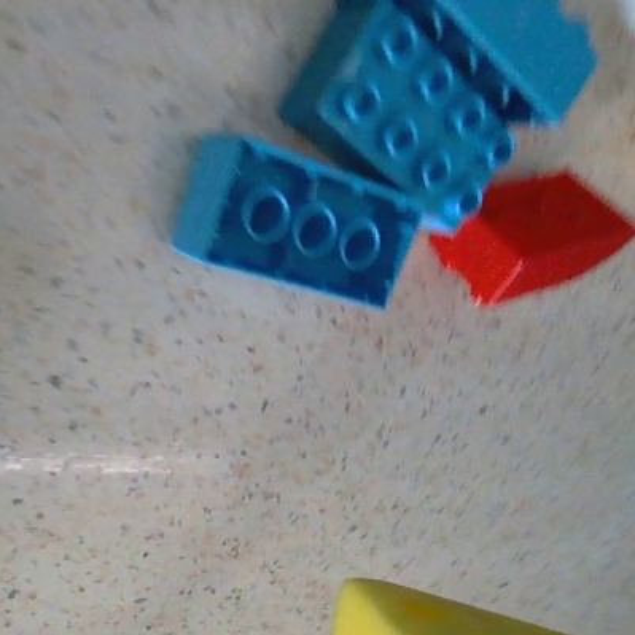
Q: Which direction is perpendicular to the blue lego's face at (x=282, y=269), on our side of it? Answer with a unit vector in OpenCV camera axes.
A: (0.60, 0.24, -0.76)
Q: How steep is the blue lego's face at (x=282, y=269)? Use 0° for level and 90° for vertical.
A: 3°
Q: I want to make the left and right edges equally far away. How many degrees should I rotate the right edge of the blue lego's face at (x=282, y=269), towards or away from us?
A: turn it 35° towards us
